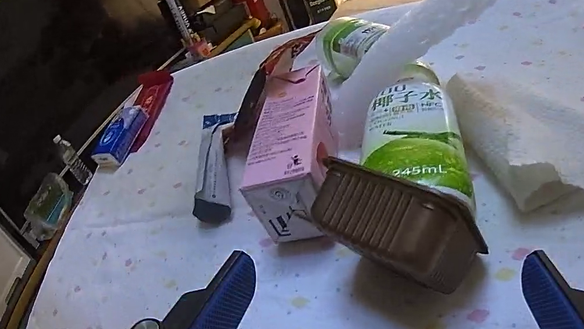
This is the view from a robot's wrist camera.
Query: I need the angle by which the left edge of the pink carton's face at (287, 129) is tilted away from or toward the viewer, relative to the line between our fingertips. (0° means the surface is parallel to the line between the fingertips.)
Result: 10 degrees away from the viewer
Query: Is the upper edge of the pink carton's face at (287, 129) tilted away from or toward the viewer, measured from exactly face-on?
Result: Away from the viewer
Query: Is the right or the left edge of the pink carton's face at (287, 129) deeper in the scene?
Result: The left edge
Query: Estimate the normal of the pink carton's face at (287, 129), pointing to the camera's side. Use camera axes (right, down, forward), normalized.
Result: x=-0.35, y=-0.72, z=-0.61
